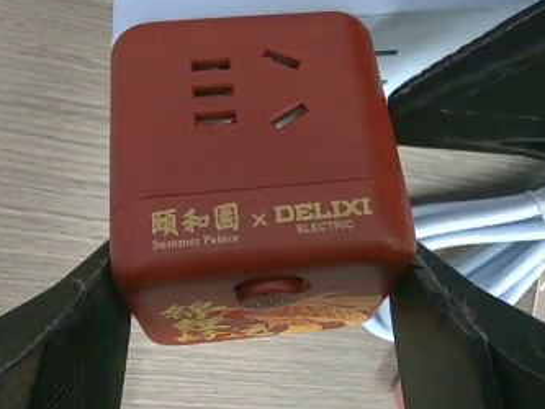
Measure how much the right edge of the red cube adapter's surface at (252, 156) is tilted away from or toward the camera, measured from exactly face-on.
0°.

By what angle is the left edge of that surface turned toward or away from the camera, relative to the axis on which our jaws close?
Toward by 1°.

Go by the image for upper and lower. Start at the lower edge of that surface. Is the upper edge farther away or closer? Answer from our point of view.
Farther away.

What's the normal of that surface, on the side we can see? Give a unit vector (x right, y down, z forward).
[0.02, -0.42, -0.91]

